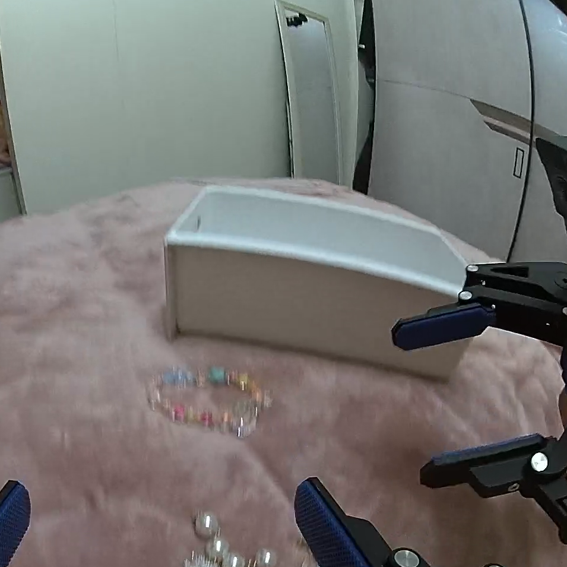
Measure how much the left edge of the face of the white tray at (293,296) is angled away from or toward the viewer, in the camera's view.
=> 2 degrees away from the viewer
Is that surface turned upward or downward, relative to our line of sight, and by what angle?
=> 36 degrees downward
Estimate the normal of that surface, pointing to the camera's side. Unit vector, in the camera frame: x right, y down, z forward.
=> x=-0.05, y=0.56, z=-0.83
